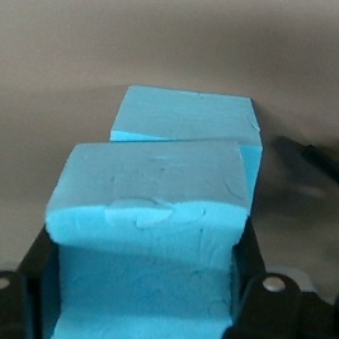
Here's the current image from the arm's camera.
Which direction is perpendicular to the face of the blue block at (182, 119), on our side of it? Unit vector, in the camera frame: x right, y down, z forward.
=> x=0.09, y=-0.91, z=-0.40
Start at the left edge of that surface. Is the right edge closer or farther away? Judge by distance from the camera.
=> Farther away.
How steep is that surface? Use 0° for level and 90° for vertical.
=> 86°.
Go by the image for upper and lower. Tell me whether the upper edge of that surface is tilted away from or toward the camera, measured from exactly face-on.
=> Away from the camera.
